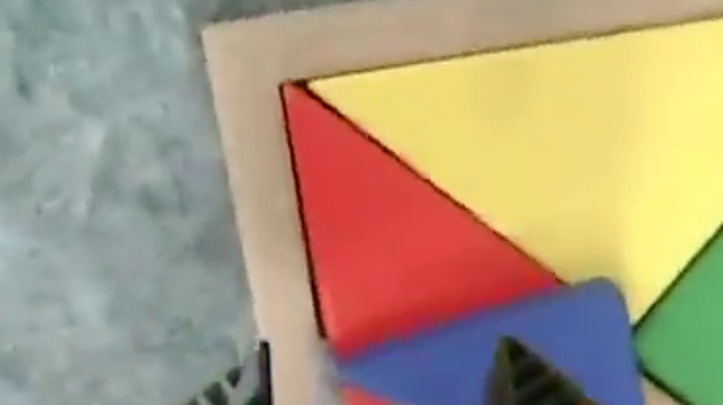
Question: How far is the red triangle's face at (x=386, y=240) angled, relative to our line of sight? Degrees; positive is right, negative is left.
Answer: 4

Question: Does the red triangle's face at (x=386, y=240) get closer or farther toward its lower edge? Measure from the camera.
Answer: Farther

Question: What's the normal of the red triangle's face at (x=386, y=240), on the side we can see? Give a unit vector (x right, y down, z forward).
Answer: x=0.04, y=0.23, z=-0.97

